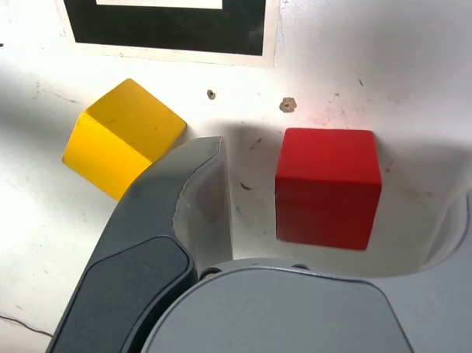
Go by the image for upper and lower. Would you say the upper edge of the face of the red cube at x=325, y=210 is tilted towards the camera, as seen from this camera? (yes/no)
Yes
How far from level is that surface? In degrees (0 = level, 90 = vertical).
3°
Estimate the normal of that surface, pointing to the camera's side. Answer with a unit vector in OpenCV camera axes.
(-0.24, 0.58, -0.78)
